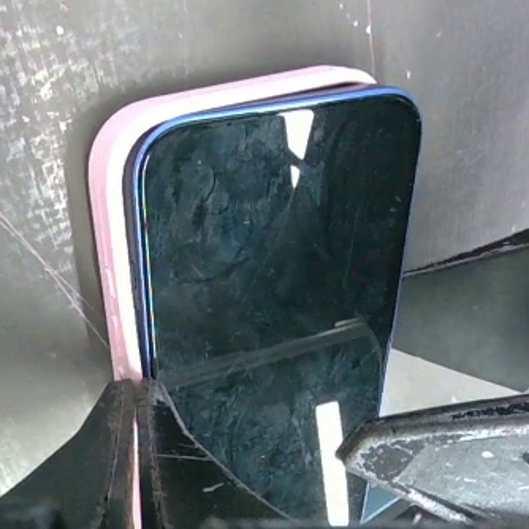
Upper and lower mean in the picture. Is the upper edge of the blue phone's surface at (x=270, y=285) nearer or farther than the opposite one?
nearer
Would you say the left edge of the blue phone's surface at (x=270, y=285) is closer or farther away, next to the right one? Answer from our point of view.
closer
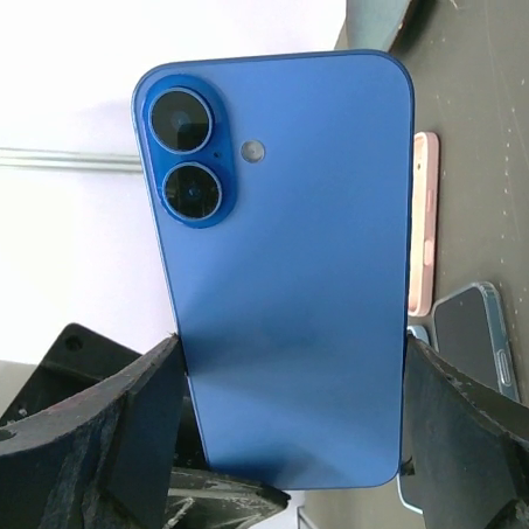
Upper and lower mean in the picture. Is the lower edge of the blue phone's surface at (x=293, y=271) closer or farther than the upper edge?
farther
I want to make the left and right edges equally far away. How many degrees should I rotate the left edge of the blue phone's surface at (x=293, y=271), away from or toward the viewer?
0 degrees
